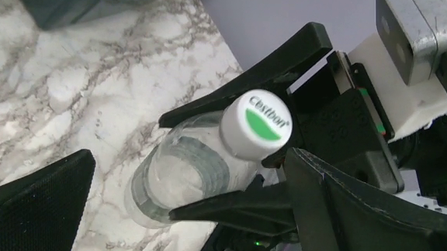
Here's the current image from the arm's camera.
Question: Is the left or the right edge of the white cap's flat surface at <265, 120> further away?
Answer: right

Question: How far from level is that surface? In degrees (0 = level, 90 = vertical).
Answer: 29°

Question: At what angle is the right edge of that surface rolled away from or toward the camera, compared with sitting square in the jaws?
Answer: 14° away

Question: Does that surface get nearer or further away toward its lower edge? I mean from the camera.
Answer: nearer

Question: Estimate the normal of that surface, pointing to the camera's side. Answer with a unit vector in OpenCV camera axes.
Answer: x=0.30, y=-0.33, z=-0.89

